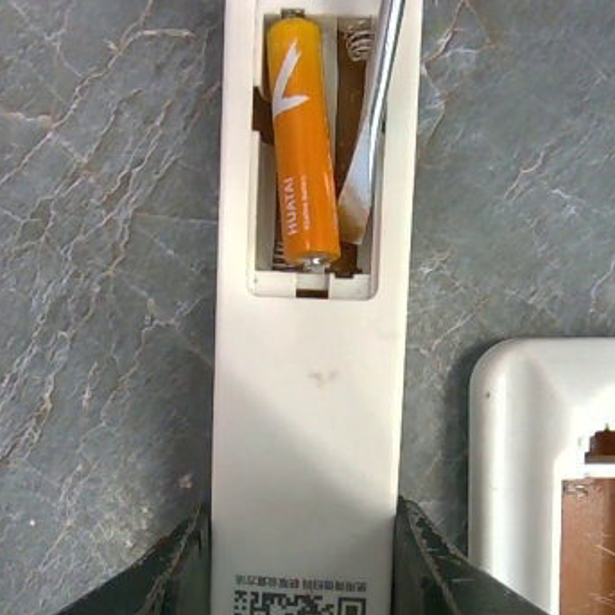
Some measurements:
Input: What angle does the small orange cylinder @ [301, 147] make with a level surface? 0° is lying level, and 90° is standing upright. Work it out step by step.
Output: Ends: lower [311, 266]; upper [290, 13]
Axis, upper to lower (right, down, forward): [0.08, 0.98, -0.18]
Up: [0.07, -0.08, -0.99]
Result: 6°
